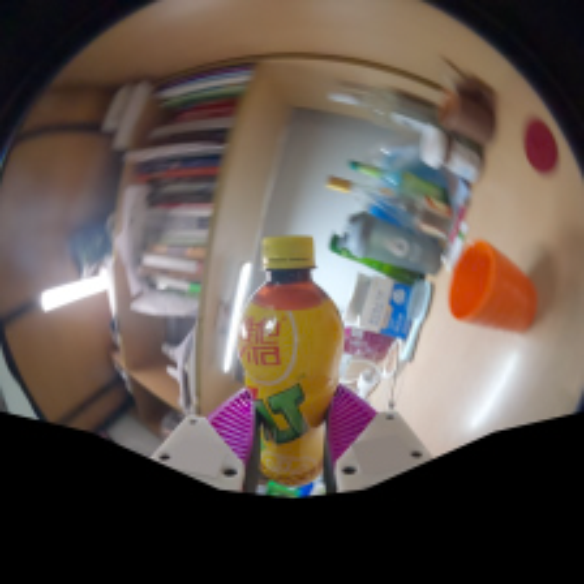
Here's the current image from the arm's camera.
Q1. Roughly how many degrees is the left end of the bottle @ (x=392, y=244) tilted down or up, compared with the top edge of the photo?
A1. Up by 17°.

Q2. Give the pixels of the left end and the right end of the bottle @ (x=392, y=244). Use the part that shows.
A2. (x=342, y=230) and (x=440, y=261)

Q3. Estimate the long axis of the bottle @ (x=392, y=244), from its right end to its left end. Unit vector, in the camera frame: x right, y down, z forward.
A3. (-0.96, -0.25, 0.14)

